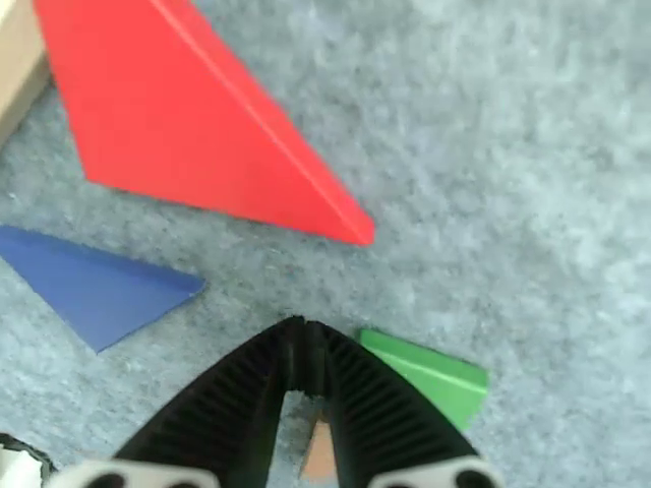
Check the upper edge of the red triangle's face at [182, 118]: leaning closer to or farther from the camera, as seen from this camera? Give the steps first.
Normal (right, down, forward): [-0.30, 0.62, -0.72]
Result: Closer.
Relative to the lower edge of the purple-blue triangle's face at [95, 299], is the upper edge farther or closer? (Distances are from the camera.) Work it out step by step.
Normal (right, down, forward): [-0.25, 0.46, -0.86]
Result: Closer.
